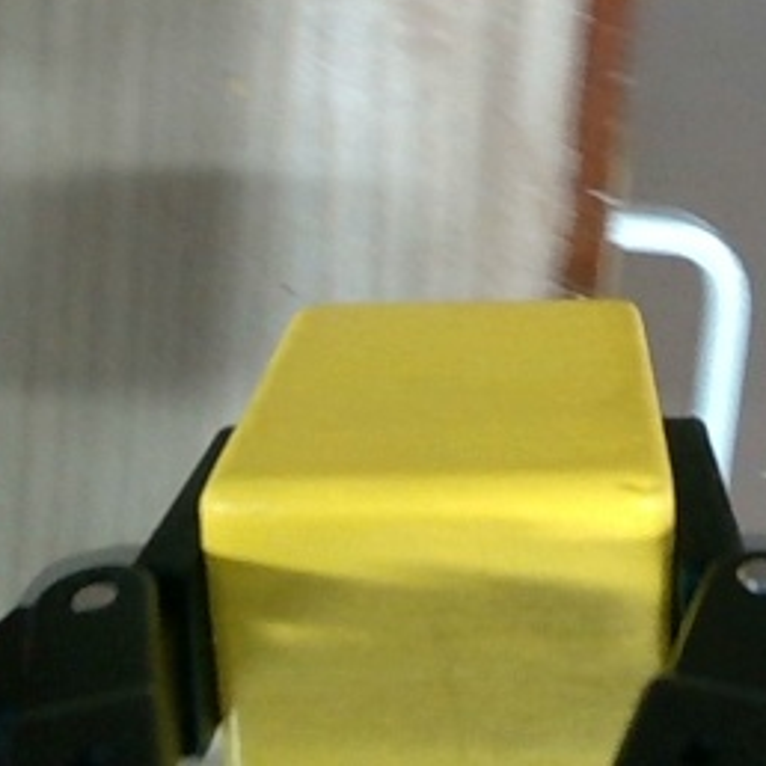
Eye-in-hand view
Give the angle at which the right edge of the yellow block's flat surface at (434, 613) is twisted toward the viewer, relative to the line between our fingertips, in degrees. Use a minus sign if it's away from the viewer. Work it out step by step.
Normal (right, down, forward): x=-0.13, y=0.50, z=-0.85
Line between the fingertips: x=0.99, y=0.00, z=-0.12
Result: 1
